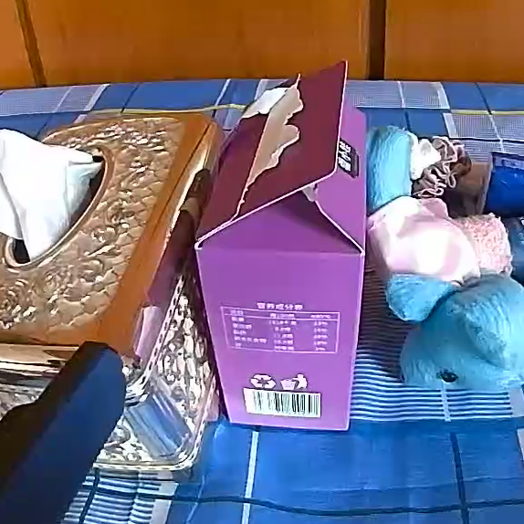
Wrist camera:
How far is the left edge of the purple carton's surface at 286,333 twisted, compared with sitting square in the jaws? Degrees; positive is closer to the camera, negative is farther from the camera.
1
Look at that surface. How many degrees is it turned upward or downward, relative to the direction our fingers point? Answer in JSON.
{"direction": "down", "degrees": 18}
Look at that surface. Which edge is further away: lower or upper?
Lower.
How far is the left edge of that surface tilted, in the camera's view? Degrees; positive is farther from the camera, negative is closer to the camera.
6
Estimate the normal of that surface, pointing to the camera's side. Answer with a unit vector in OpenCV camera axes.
x=-0.11, y=0.65, z=-0.75
